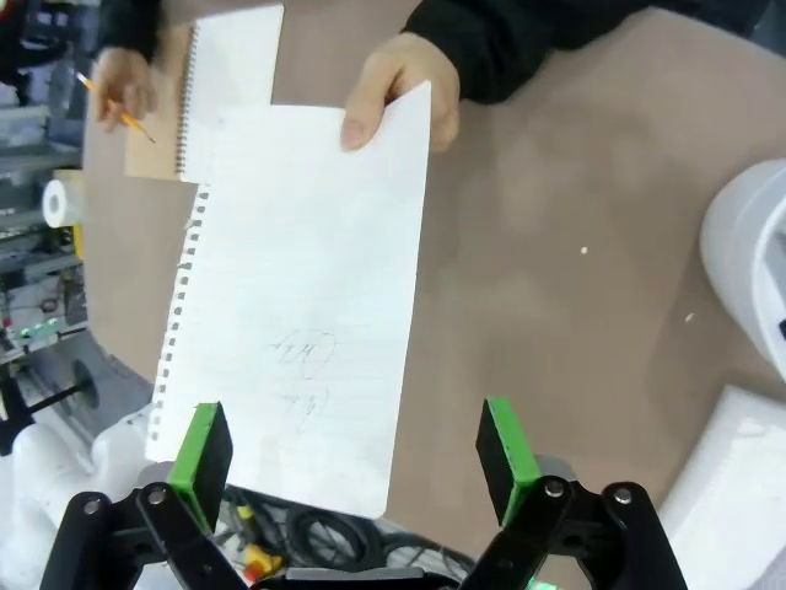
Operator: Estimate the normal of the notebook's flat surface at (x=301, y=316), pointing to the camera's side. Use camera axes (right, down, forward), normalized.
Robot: x=-0.18, y=-0.34, z=-0.92
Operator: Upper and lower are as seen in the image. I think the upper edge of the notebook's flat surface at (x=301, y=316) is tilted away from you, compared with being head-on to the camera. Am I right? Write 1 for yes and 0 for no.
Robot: 1
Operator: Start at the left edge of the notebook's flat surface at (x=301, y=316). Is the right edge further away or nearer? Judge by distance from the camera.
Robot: nearer
